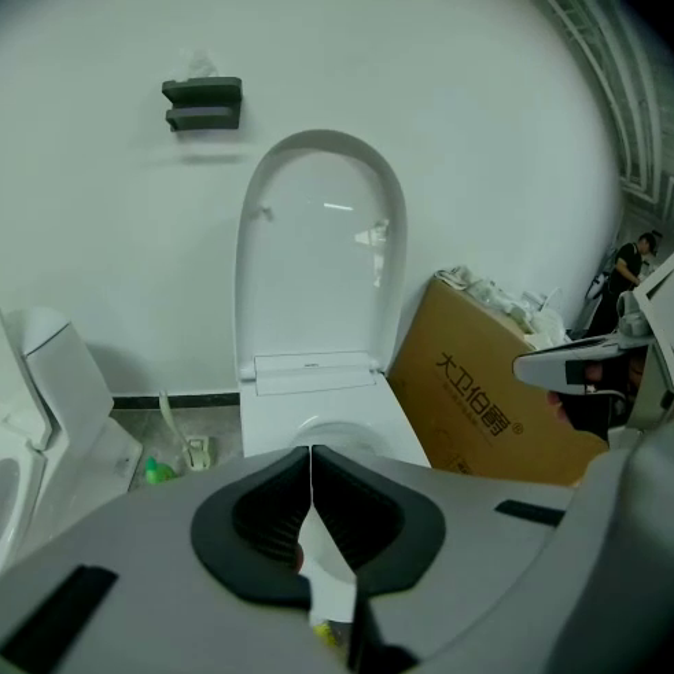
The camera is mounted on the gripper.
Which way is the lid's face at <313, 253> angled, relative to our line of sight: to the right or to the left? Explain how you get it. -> Normal (right, down, forward): (0.36, 0.41, -0.84)
Result: right
